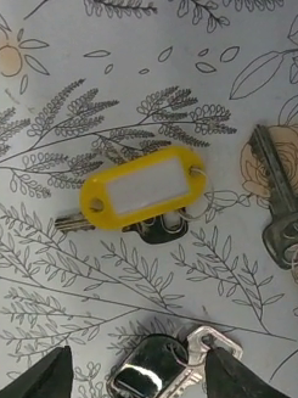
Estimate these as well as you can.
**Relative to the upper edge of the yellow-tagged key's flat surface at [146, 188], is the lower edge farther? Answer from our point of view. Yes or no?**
yes

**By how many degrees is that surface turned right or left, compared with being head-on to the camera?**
11 degrees left

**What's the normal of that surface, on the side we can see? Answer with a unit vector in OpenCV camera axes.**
[-0.18, 0.21, -0.96]

